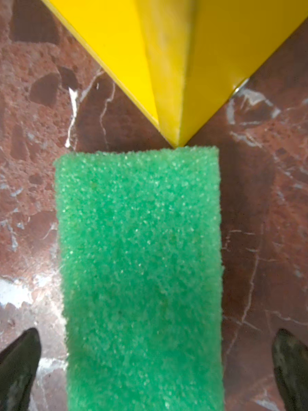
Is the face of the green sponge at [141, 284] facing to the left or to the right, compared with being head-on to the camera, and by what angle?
7° to the left.
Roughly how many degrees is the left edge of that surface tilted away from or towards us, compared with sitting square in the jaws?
4° away from us.
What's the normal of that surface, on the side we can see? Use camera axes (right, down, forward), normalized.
x=-0.07, y=0.03, z=-1.00
